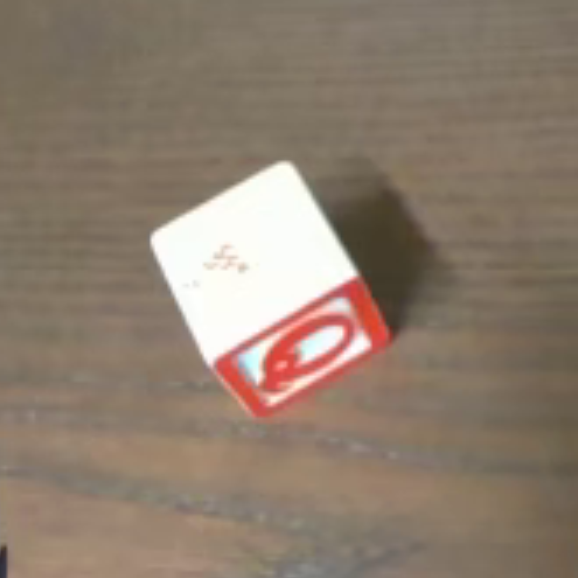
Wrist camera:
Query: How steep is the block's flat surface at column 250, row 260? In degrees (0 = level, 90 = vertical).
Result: 1 degree
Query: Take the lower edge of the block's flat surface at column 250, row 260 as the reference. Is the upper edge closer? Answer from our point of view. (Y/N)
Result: N
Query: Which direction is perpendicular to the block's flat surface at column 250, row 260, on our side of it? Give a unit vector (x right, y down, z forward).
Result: x=-0.27, y=-0.44, z=-0.85
